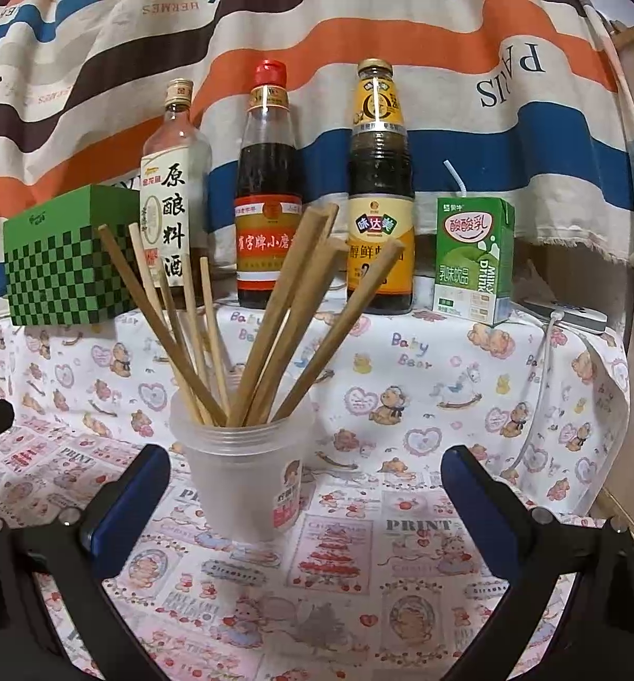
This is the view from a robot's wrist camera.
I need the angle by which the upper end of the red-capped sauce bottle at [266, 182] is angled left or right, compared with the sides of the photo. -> Right by 3 deg.
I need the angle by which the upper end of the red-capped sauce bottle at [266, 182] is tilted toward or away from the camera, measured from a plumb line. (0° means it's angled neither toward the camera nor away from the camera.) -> Away from the camera by 3 deg.
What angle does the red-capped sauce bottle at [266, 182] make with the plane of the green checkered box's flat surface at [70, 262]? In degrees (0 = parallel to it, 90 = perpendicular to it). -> 7 deg.
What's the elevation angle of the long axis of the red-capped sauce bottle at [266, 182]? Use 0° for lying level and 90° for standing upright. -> 87 deg.
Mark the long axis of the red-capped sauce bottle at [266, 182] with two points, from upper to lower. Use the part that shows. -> [275, 60] and [262, 308]
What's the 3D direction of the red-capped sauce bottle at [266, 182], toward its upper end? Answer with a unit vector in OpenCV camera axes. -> x=0.04, y=-0.98, z=-0.19
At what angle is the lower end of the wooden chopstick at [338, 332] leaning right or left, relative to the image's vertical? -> Left by 34 deg.
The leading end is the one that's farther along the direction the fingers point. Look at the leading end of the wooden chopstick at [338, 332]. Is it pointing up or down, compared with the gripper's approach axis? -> Down.
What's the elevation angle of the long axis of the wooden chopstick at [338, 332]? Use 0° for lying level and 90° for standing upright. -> 55 deg.
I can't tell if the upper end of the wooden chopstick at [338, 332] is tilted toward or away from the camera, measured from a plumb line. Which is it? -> Toward the camera.
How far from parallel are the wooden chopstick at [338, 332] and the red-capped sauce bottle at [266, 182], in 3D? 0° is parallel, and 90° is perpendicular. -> 36 deg.
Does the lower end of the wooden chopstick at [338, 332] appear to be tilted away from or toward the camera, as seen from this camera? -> Away from the camera.
